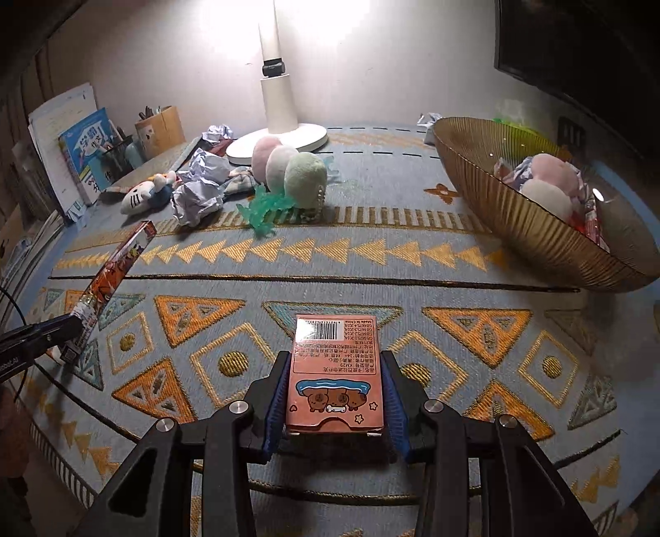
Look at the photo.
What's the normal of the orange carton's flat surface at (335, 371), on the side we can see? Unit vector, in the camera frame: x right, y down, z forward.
(-0.03, -0.67, -0.74)
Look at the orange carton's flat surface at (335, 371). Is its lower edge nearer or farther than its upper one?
Nearer
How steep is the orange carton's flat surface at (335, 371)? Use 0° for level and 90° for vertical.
2°
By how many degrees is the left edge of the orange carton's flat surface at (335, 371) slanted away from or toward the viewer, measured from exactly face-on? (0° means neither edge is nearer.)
1° away
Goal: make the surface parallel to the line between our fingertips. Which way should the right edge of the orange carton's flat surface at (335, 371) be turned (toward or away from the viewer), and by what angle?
Turn it 2° away from the viewer
